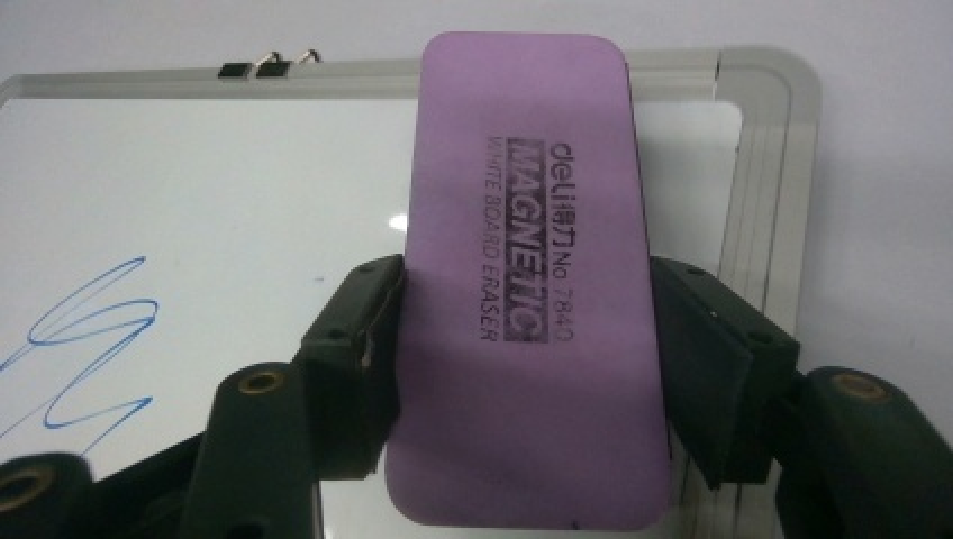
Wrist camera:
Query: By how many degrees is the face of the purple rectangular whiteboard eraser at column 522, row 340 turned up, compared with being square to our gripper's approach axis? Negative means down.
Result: 35
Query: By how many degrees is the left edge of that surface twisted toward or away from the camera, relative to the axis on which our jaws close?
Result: 3° away from the camera
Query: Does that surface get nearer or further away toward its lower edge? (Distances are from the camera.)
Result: Nearer
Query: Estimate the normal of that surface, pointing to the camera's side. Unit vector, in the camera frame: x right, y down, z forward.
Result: [-0.04, -0.29, -0.96]
